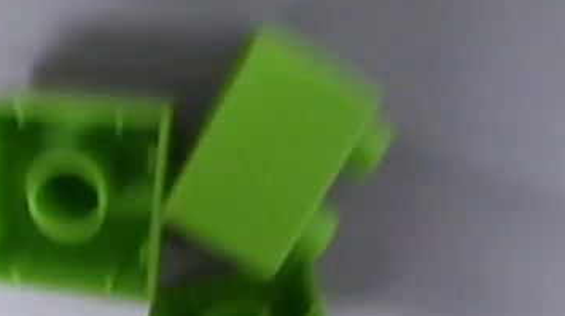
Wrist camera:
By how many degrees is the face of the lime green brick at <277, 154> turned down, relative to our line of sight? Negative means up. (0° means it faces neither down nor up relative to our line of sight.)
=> 12
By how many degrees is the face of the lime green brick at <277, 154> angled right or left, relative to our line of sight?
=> Right by 3°.
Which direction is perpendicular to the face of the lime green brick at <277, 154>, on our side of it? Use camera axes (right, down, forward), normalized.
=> x=0.05, y=0.21, z=-0.98
